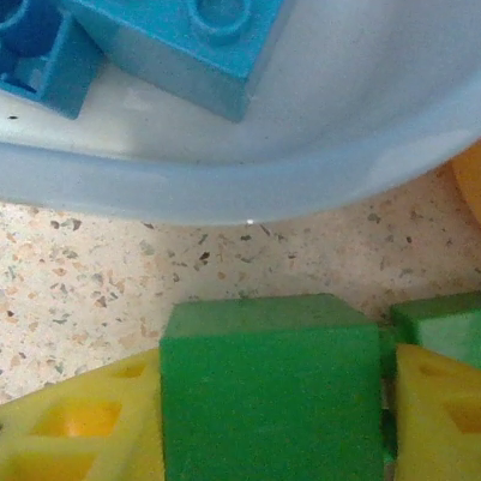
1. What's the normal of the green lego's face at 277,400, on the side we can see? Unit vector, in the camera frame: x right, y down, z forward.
[0.00, 0.04, -1.00]
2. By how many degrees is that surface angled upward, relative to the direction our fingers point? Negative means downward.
29
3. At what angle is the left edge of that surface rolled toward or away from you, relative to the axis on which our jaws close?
Toward by 5°.
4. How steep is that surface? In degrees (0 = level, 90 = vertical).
3°.
